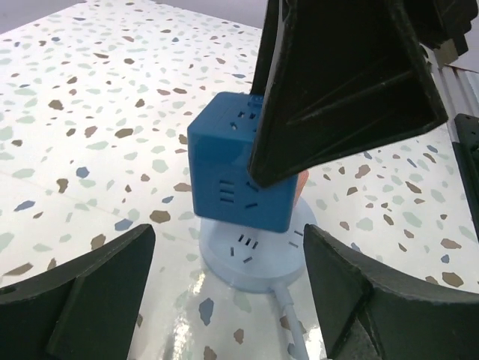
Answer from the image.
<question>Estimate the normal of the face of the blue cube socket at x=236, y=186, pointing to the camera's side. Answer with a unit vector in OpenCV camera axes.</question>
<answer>x=-0.22, y=0.52, z=-0.83</answer>
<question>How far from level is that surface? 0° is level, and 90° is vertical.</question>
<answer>76°.</answer>
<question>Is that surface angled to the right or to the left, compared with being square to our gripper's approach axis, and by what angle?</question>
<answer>13° left.</answer>
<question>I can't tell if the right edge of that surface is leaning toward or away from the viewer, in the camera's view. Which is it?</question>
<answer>Toward.</answer>
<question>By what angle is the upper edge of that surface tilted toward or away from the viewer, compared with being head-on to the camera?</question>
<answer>33° toward.</answer>
